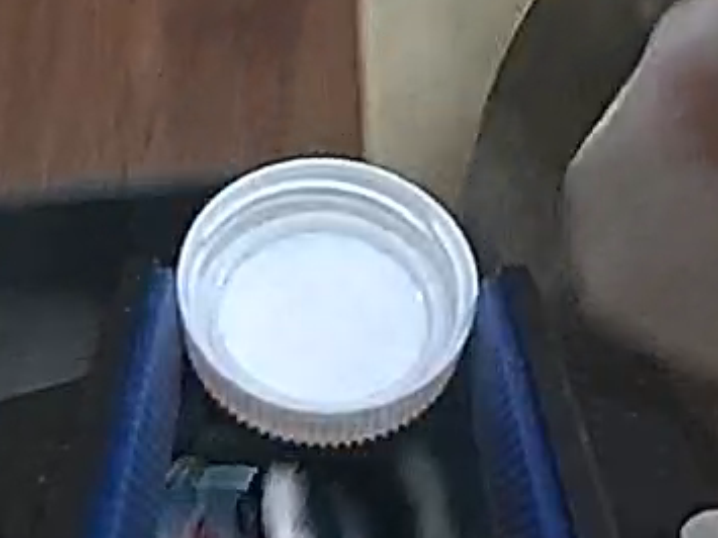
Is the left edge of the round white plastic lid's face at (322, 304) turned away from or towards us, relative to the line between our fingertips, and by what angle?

1 degree towards

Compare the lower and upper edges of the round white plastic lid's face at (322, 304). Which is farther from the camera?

upper

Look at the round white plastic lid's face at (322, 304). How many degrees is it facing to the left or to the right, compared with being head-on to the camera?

2 degrees right

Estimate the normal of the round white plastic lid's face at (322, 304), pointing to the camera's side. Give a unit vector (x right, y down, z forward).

x=0.06, y=-0.42, z=-0.91

